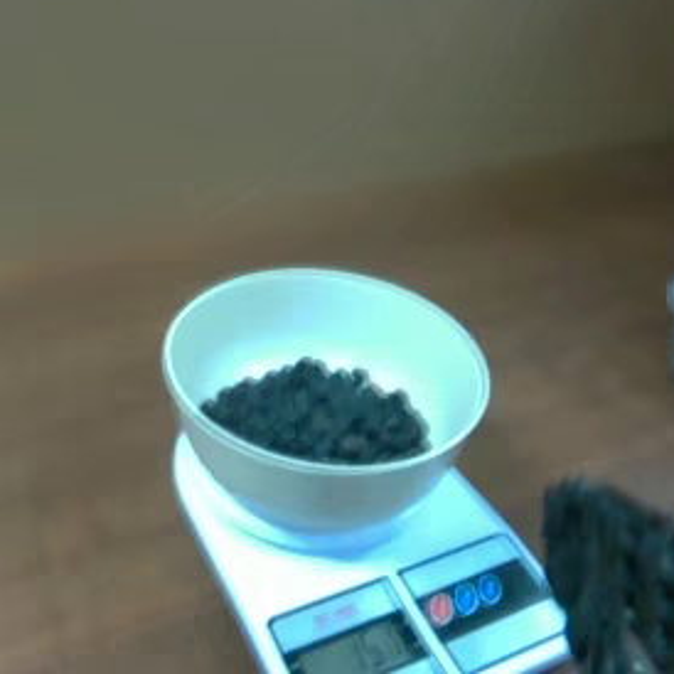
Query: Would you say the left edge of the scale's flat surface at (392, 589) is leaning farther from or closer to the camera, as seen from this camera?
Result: Closer to the camera.
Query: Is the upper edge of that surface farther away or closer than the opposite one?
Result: Farther away.
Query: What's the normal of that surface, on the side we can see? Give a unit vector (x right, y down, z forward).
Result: [0.17, -0.74, -0.65]
